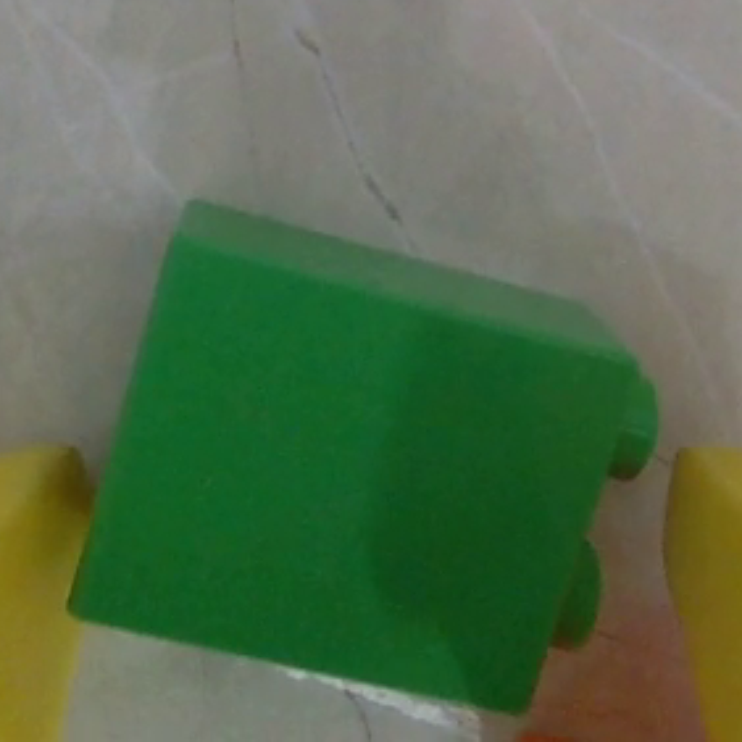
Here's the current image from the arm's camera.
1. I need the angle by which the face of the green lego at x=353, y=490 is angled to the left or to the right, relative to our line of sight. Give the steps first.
Normal (right, down, forward): (0.09, 0.34, -0.94)
Result: 5° right
